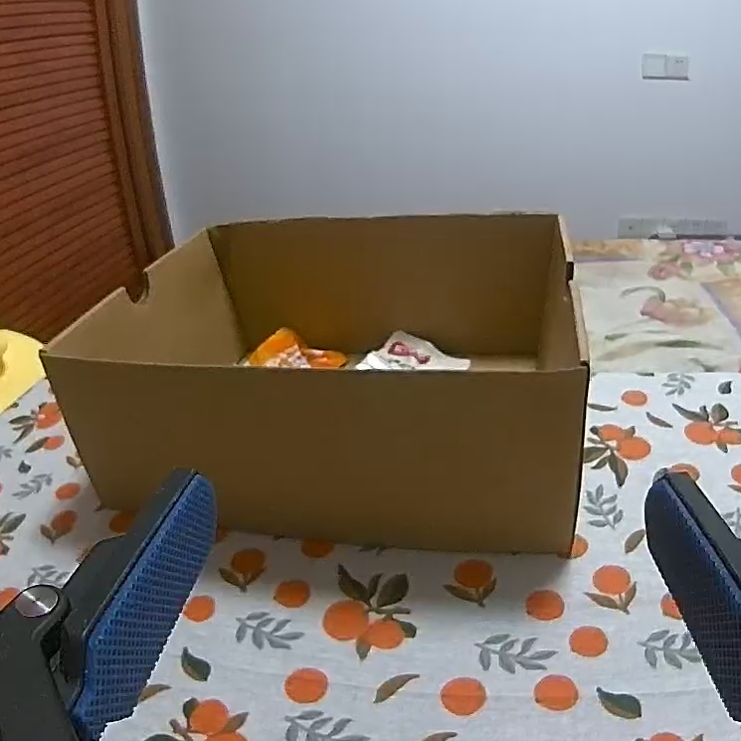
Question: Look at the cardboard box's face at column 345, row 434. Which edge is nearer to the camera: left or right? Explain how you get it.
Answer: Normal (right, down, forward): [-0.21, 0.56, -0.80]
Result: right

